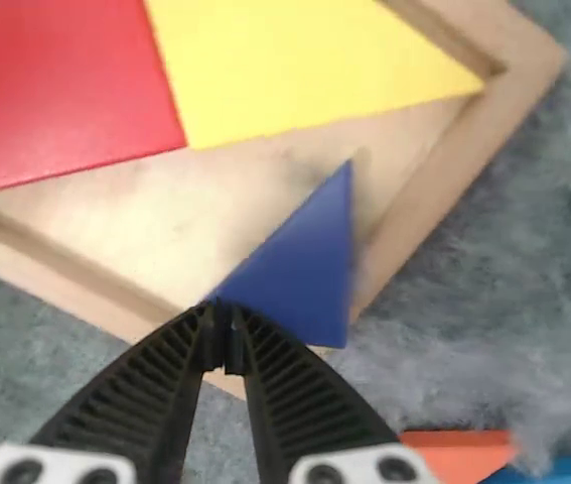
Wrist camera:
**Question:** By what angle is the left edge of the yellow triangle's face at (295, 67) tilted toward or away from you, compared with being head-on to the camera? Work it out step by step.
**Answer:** Normal (right, down, forward): [0.07, 0.41, -0.91]
Result: toward by 6 degrees

